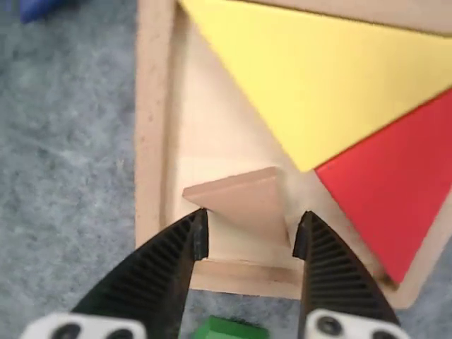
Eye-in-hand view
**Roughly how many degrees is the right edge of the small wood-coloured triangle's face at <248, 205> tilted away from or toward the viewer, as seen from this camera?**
Toward by 4 degrees

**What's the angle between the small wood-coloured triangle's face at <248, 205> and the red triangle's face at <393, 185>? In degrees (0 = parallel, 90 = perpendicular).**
10 degrees

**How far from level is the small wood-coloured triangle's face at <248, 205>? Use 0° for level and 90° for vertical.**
11 degrees

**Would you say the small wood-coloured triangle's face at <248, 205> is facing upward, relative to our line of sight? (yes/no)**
No

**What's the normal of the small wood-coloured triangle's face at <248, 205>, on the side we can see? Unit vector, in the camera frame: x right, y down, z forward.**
x=-0.11, y=0.60, z=-0.79

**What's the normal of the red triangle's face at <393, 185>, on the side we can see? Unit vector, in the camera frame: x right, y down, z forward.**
x=-0.05, y=0.46, z=-0.89

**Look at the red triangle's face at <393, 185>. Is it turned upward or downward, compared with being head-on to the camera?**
Down

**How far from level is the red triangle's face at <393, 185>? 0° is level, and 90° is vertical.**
1 degree

